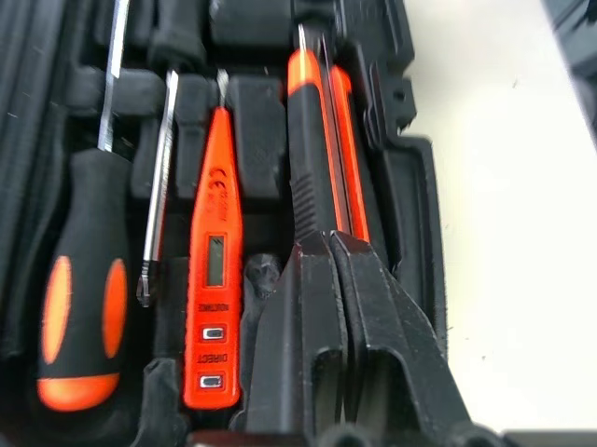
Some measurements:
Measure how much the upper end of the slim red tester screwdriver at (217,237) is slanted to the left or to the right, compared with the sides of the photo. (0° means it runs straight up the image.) Right by 2 degrees.
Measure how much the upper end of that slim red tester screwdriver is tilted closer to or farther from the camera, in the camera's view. Farther by 21 degrees.
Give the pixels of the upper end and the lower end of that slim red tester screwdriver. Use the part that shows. (224,71) and (210,409)
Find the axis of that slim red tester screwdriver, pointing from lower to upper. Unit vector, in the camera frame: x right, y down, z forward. [-0.03, -0.94, 0.34]
